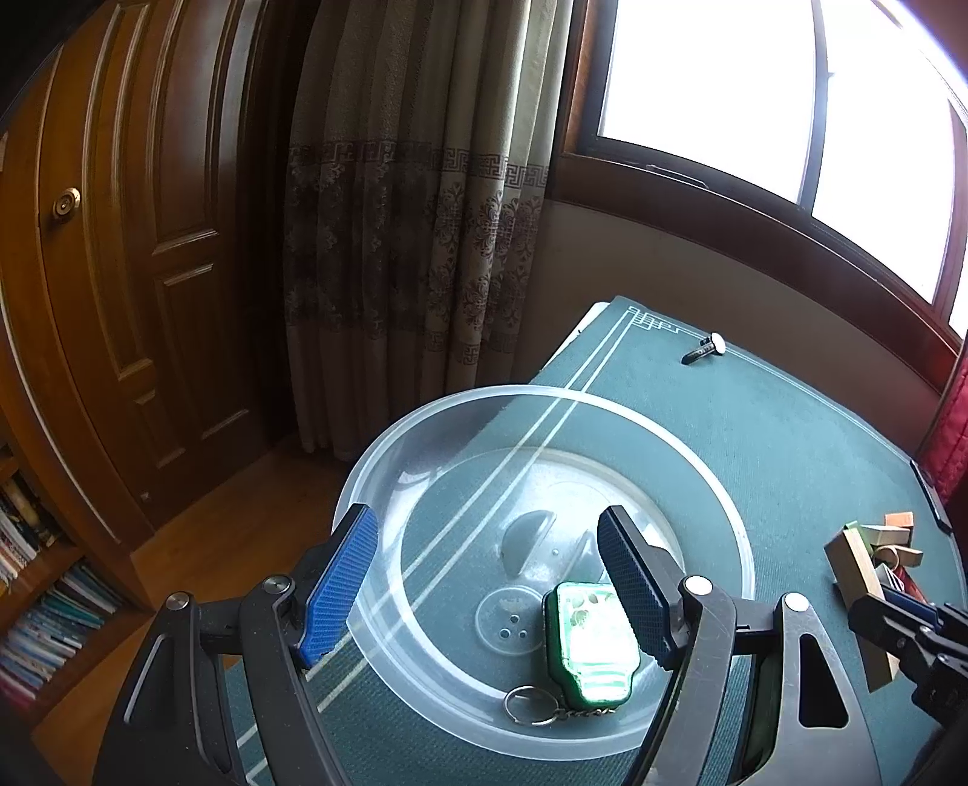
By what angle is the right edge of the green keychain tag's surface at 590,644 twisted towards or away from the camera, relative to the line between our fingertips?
3° away from the camera.
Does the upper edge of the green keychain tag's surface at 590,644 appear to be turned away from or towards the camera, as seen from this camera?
Away from the camera.
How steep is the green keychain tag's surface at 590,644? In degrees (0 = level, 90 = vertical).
3°.
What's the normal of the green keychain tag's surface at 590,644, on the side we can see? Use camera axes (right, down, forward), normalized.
x=0.07, y=-0.79, z=-0.60
